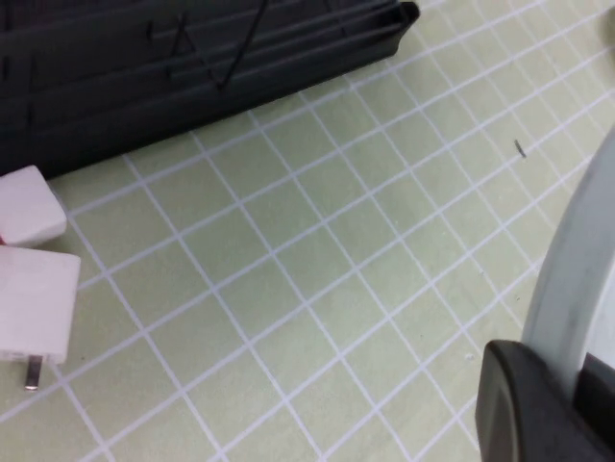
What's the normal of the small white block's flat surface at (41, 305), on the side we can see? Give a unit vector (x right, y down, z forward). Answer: x=0.40, y=-0.38, z=-0.83
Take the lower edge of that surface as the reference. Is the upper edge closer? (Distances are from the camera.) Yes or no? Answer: no
